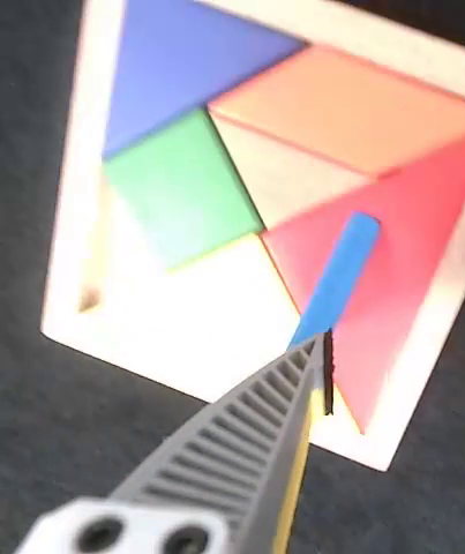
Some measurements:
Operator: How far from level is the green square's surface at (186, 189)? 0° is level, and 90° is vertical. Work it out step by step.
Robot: Normal (right, down, forward): (-0.39, 0.32, -0.86)
Up: (-0.36, 0.30, -0.88)
Result: 2 degrees
